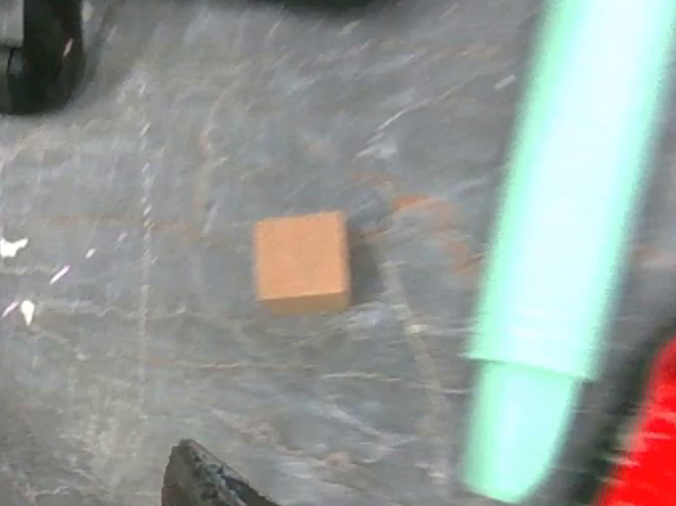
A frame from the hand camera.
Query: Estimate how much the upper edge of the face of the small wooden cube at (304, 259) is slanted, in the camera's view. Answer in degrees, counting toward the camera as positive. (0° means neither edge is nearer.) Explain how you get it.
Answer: Normal (right, down, forward): [-0.06, -0.24, -0.97]
Result: -14
